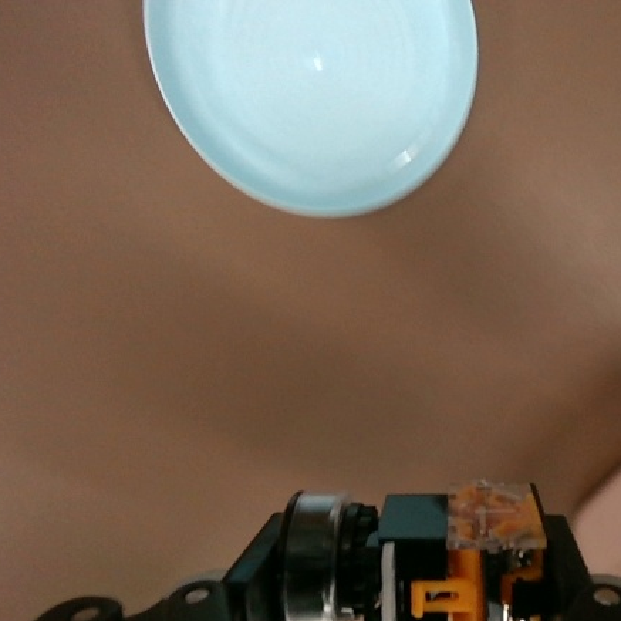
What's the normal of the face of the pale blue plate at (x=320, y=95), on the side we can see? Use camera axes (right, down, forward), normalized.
[-0.02, 0.40, -0.92]
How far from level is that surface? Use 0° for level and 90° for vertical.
1°
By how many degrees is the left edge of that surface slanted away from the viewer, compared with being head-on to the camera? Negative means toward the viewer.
0
